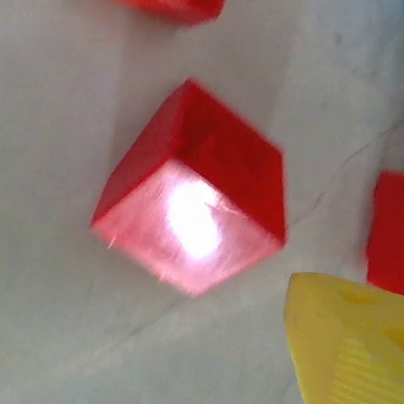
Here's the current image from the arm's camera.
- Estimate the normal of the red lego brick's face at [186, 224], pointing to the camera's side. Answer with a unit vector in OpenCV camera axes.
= (-0.08, 0.67, -0.73)
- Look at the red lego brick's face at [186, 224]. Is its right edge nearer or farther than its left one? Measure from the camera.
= nearer
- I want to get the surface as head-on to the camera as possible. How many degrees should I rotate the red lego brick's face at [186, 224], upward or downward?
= turn it 45 degrees up
